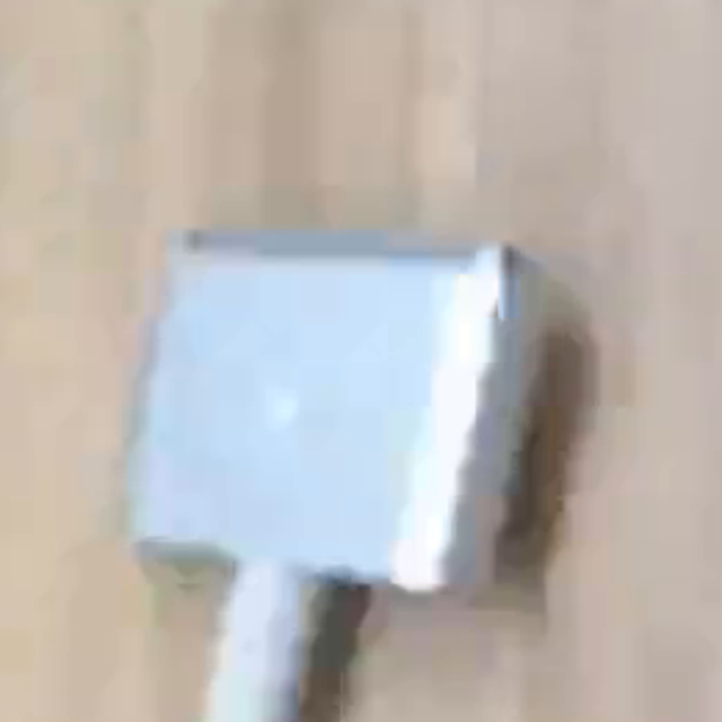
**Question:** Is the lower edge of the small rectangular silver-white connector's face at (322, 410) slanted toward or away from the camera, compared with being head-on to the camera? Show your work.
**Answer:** Normal (right, down, forward): [-0.50, -0.24, -0.83]
Result: Toward the camera.

